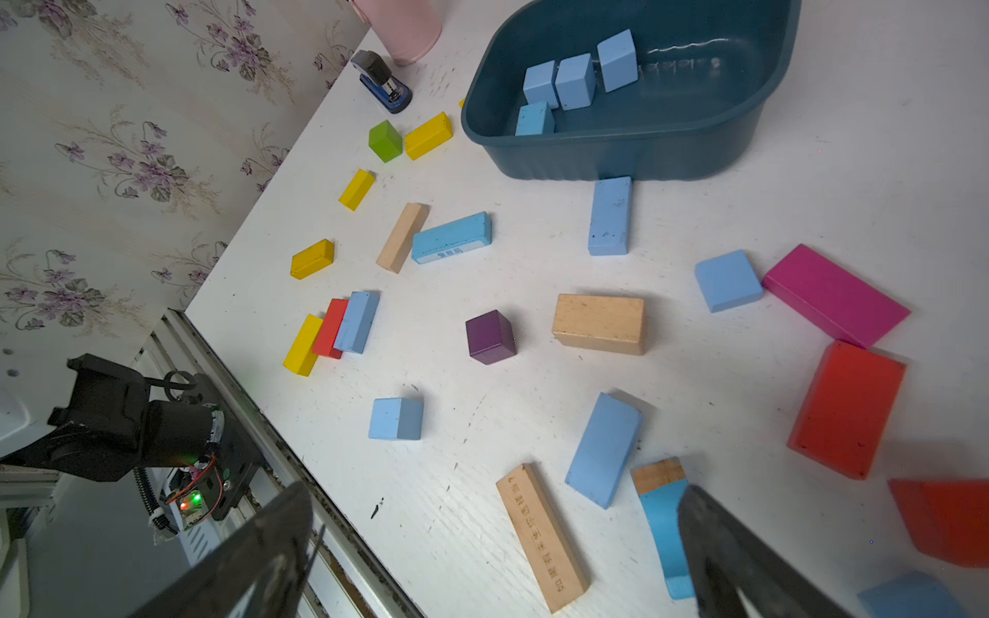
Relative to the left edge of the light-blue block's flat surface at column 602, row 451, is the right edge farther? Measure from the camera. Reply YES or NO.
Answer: NO
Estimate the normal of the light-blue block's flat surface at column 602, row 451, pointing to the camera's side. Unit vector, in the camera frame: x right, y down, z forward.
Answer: [-0.43, -0.37, -0.83]
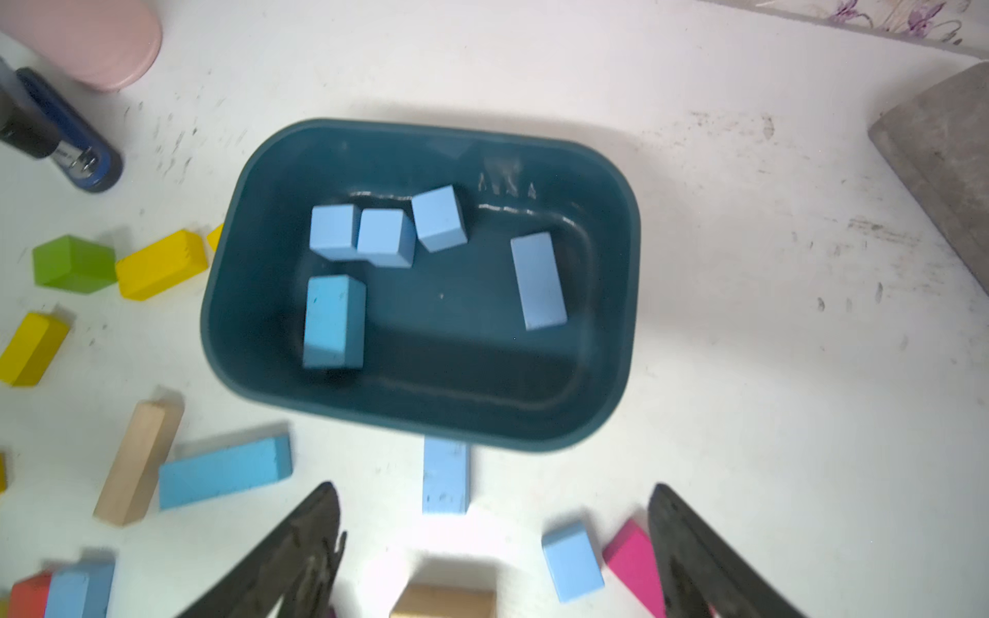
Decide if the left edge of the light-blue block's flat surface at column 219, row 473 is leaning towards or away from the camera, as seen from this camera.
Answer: away from the camera
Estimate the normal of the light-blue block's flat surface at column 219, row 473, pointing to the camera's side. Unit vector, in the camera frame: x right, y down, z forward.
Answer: [-0.07, -0.17, -0.98]
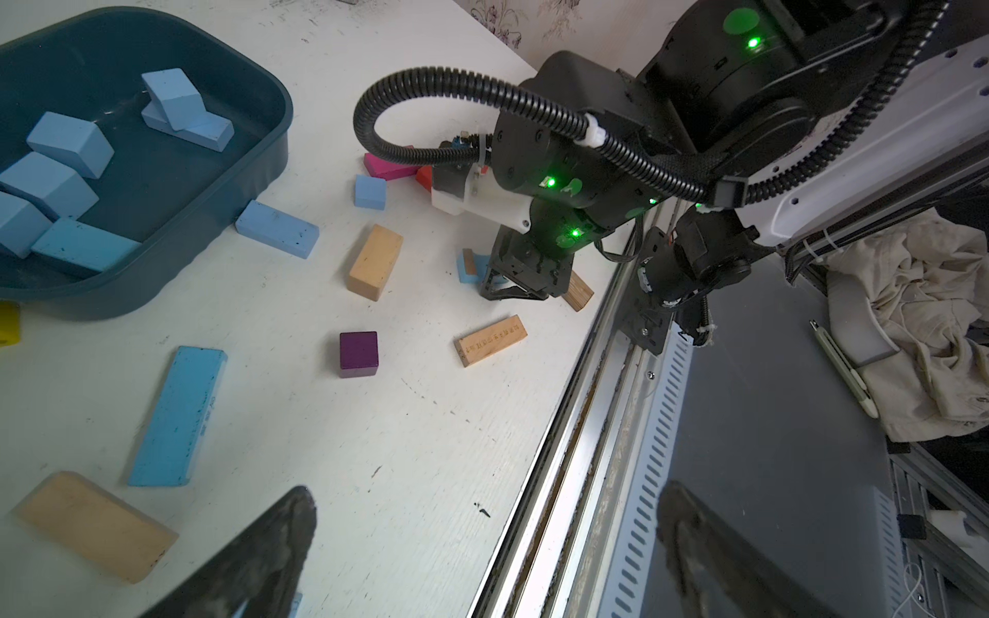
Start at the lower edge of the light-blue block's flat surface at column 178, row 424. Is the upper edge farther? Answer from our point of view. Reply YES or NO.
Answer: YES
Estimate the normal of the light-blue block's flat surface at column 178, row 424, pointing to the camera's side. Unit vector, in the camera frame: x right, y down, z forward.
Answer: [0.35, -0.39, -0.85]
